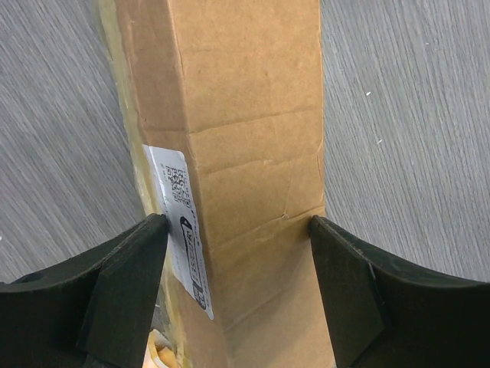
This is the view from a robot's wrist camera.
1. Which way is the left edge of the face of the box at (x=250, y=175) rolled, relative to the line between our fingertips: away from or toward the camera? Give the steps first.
Normal (right, down, forward): (0.53, 0.18, -0.83)
Line between the fingertips: (1.00, 0.00, 0.01)
Result: toward the camera
